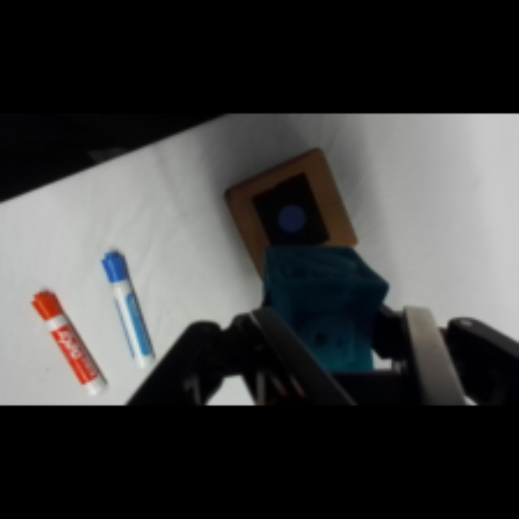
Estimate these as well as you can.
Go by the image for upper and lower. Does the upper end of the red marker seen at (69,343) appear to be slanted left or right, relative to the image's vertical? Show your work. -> Ends: upper (39,292); lower (99,392)
Result: Left.
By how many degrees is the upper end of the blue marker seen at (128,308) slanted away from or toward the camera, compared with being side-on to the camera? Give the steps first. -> Ends: upper (110,251); lower (146,366)
Axis, lower to upper (right, down, forward): x=-0.21, y=-0.97, z=-0.16
Result: 12 degrees toward the camera.
